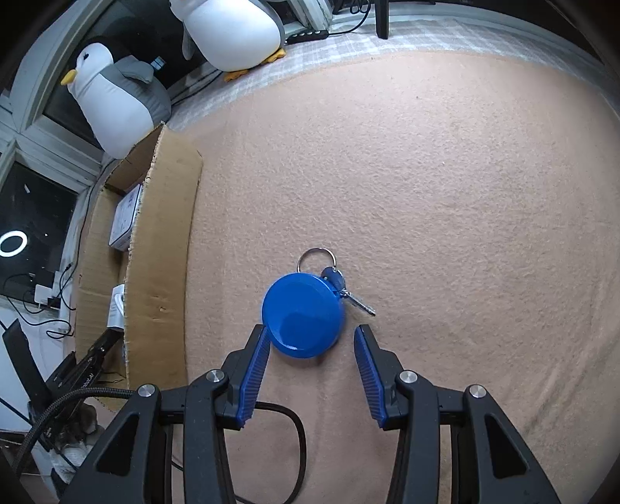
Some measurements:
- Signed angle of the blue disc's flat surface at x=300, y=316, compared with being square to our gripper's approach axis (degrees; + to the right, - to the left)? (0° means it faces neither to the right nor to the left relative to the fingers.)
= -22
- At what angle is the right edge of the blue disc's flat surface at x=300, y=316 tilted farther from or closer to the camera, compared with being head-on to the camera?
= 23 degrees closer.
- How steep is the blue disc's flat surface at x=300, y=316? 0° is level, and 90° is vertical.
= 6 degrees.
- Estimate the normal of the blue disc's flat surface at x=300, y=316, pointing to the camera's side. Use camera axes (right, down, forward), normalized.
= (-0.36, -0.18, -0.92)
